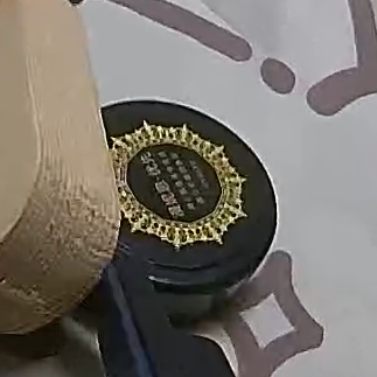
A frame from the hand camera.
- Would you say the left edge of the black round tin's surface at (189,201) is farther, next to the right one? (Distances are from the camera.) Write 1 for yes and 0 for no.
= 0
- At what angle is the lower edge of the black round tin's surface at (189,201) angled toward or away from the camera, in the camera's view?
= Toward by 36°.
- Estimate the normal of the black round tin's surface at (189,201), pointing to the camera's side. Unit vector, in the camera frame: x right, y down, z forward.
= (0.32, -0.58, -0.75)
